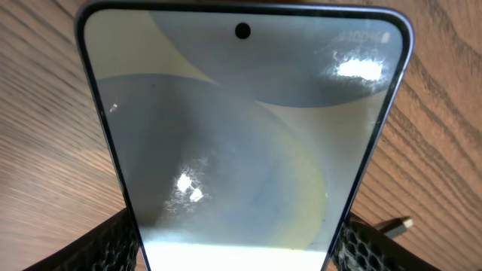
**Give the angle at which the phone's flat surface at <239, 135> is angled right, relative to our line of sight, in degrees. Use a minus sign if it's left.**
-3

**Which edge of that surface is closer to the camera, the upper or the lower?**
the upper edge

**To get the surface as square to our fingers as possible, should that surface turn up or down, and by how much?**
turn it up by 4 degrees

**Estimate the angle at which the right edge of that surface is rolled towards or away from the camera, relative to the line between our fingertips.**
towards the camera by 2 degrees

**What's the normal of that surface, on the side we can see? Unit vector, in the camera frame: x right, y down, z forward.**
[-0.03, 0.50, -0.87]

